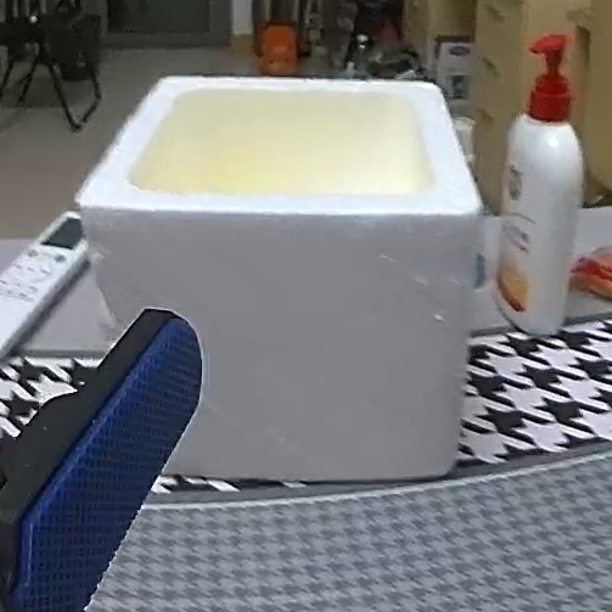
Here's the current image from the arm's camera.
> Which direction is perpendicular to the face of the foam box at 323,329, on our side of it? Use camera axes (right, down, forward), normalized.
x=-0.04, y=0.57, z=-0.82
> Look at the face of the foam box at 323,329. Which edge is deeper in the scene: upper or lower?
lower
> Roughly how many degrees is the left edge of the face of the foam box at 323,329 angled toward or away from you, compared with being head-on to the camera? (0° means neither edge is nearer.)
away by 1°
